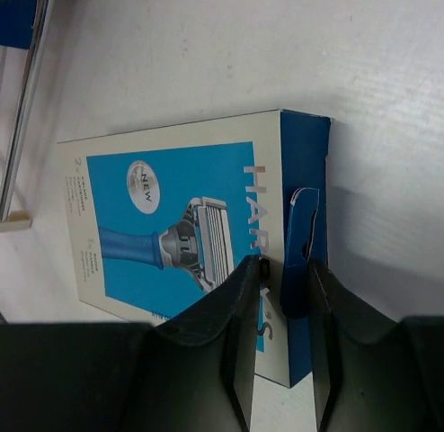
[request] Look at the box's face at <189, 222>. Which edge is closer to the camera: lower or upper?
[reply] upper
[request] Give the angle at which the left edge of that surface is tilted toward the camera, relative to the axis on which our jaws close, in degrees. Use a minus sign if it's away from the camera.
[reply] -36
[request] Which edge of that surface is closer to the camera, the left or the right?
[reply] right
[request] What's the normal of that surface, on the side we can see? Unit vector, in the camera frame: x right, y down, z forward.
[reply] (-0.71, 0.15, -0.68)
